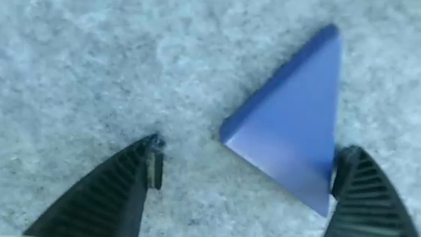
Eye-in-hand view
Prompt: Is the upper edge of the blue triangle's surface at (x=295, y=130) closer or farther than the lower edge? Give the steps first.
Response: Normal (right, down, forward): (0.00, 0.47, -0.88)
Result: Closer

